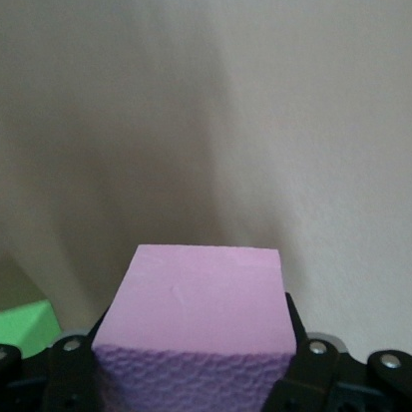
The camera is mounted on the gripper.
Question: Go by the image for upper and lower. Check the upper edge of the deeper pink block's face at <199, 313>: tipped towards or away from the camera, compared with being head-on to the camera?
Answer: Away.

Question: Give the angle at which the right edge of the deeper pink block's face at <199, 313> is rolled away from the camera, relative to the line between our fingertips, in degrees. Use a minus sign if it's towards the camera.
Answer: 3

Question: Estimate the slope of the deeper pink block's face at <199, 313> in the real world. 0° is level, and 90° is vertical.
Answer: 87°.

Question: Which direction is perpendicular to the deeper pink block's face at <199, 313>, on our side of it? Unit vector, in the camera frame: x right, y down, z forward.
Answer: [0.01, -0.93, -0.36]

